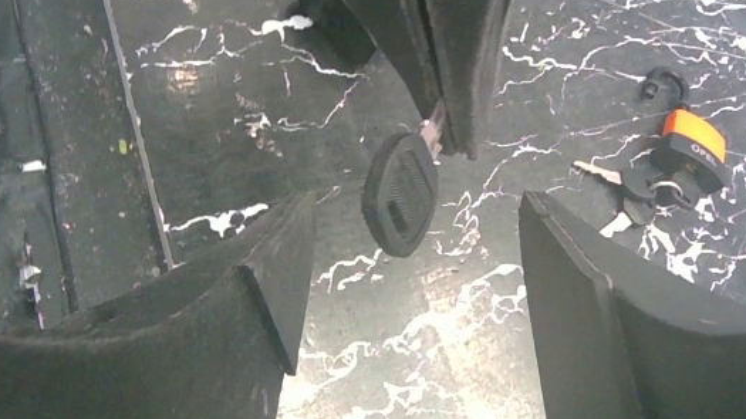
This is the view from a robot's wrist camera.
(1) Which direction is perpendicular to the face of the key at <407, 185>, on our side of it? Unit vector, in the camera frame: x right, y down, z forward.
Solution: x=0.78, y=0.06, z=-0.62
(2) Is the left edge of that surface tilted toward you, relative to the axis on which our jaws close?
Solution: yes
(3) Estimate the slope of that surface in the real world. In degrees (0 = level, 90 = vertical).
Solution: 37°
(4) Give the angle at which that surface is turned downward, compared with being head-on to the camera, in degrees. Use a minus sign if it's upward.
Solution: 3
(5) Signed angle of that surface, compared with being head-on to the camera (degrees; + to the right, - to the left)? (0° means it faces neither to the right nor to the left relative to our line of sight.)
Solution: 55
